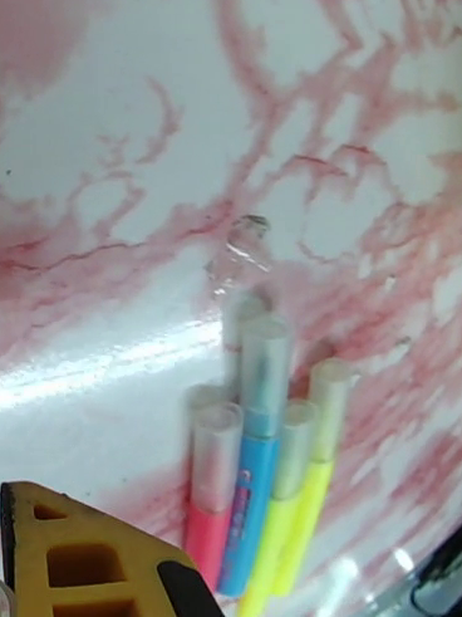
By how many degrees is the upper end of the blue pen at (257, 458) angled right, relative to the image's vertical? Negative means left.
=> 8
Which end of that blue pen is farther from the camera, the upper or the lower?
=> Lower
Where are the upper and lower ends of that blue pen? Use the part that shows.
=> (269, 313) and (229, 597)
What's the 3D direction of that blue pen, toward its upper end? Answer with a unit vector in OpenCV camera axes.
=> x=-0.02, y=-0.92, z=-0.39
